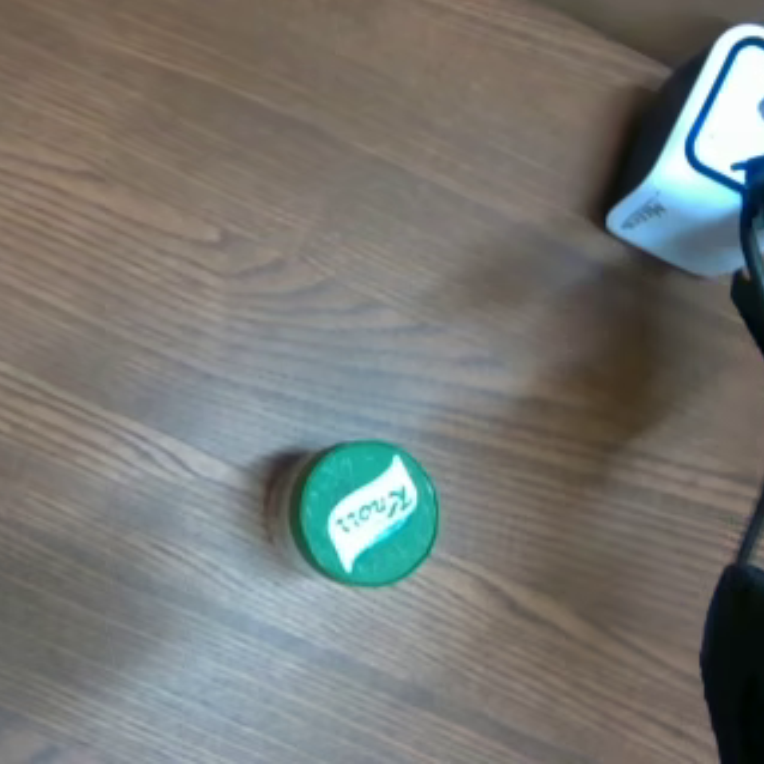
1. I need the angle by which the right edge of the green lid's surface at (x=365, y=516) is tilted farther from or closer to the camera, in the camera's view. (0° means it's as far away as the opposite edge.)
17° farther from the camera
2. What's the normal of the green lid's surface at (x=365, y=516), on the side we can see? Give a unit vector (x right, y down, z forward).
(0.31, -0.16, -0.94)
